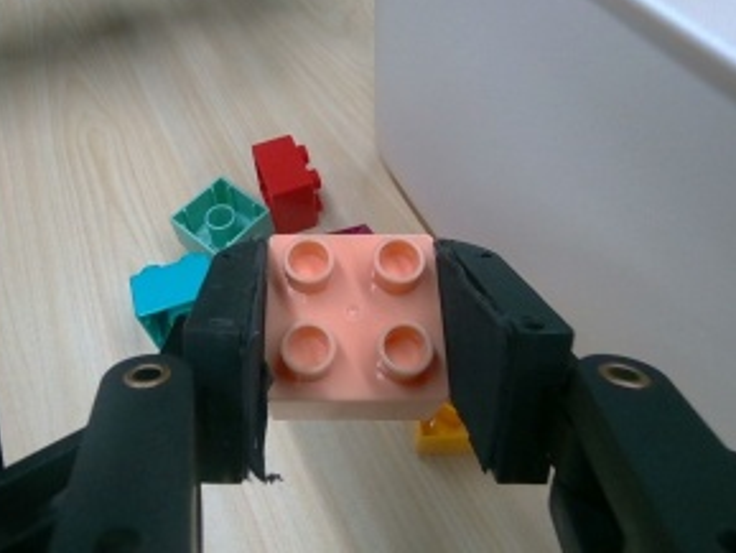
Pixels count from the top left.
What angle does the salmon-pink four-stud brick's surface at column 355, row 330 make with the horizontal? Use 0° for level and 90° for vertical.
9 degrees
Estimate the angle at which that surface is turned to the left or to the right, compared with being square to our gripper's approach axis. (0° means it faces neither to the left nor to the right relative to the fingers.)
2 degrees left
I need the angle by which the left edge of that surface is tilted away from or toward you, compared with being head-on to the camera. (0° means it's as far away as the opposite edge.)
4 degrees toward
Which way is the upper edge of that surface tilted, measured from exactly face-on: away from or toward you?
away
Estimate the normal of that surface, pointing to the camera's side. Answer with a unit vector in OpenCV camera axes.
[0.09, -0.38, -0.92]
